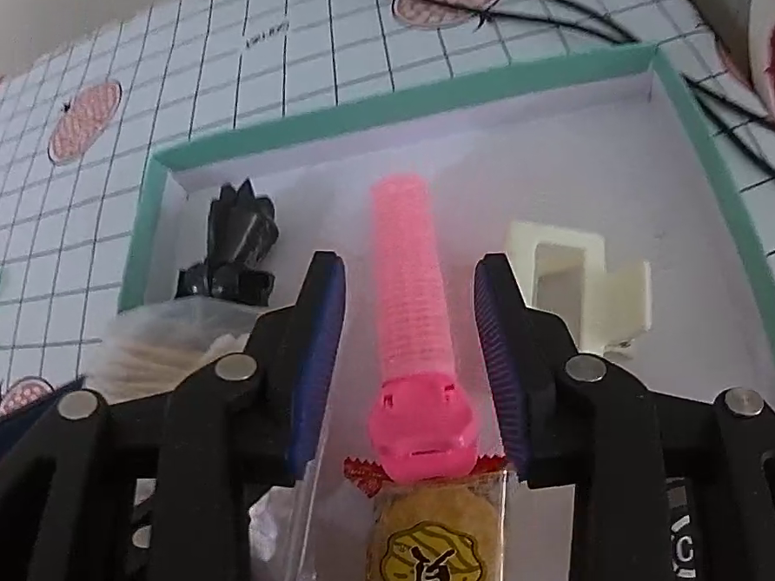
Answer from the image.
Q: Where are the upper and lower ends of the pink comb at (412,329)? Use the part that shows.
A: (397,174) and (427,481)
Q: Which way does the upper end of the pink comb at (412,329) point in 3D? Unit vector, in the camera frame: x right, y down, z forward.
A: x=-0.05, y=-0.81, z=0.58
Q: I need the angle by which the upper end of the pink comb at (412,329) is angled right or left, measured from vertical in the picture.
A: 6° left
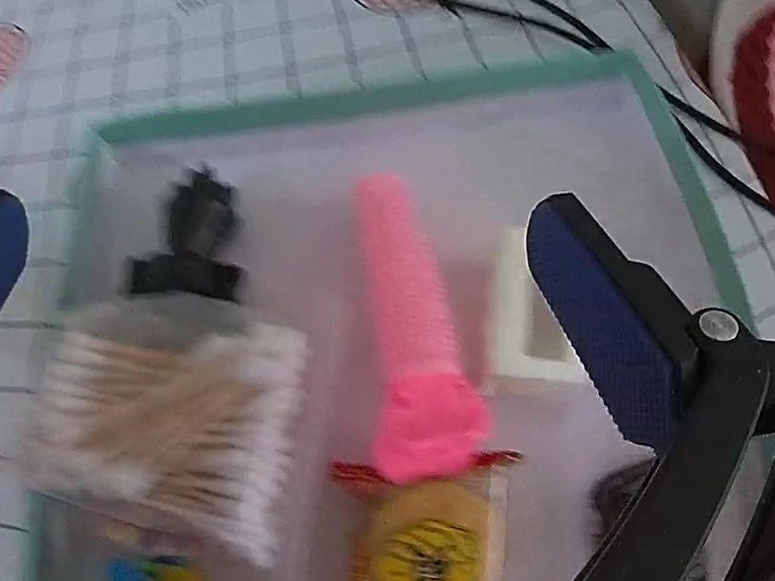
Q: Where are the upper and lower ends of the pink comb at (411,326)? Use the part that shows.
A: (375,174) and (444,476)
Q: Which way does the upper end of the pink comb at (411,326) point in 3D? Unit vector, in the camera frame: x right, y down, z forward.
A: x=-0.18, y=-0.81, z=0.55
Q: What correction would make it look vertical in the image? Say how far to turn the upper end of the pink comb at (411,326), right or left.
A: turn it 13° right
